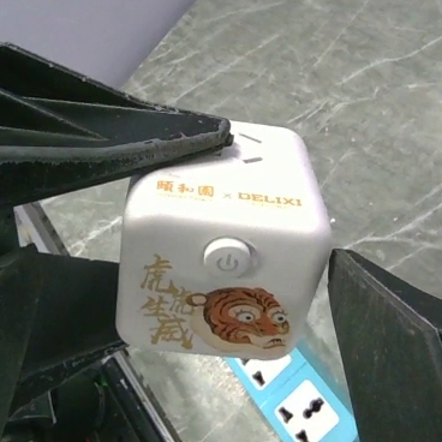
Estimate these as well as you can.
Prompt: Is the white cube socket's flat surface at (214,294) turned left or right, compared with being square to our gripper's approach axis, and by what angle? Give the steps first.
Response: Normal (right, down, forward): x=0.01, y=0.55, z=-0.83
Fingers: x=-0.01, y=-0.80, z=0.61
Result: left by 1°

